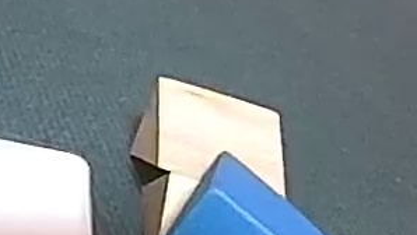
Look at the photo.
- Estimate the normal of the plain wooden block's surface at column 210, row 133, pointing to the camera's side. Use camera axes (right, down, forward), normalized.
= [0.34, -0.67, -0.66]
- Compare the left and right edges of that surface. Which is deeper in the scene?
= Right.
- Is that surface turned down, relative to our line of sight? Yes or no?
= No.
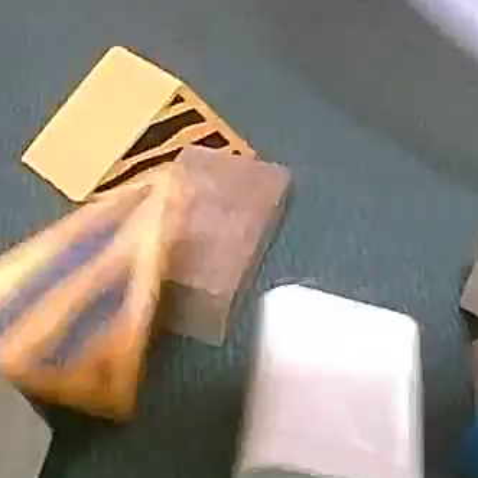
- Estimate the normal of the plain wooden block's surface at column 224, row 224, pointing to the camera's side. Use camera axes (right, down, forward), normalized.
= [0.21, -0.79, -0.58]
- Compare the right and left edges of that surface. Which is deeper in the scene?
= Right.
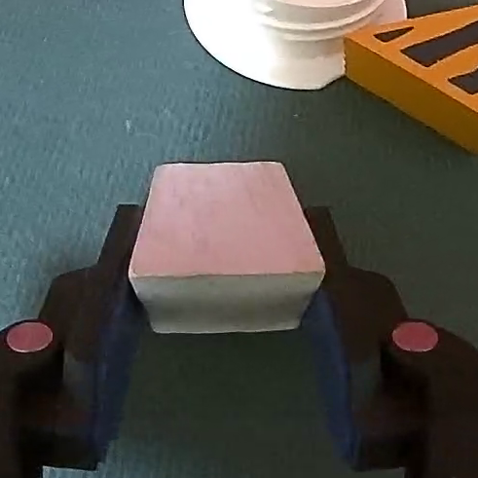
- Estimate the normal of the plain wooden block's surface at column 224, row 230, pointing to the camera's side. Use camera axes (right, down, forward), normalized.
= [0.00, -0.83, -0.56]
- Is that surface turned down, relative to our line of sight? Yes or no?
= No.
